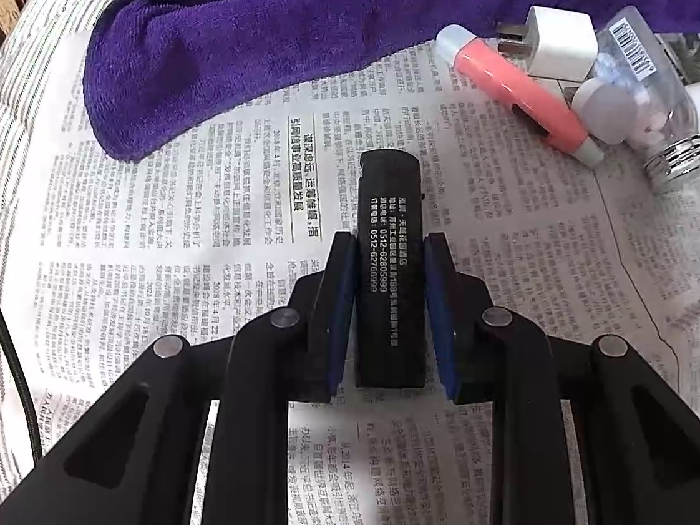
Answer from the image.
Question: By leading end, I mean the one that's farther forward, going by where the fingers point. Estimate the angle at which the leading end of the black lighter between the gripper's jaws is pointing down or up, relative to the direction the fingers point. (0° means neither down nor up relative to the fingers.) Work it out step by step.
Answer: Ends: upper column 387, row 148; lower column 393, row 389
Axis, lower to upper (right, down, forward): x=0.02, y=-0.96, z=0.27
Fingers: x=0.08, y=-0.54, z=0.84
Result: 42° up

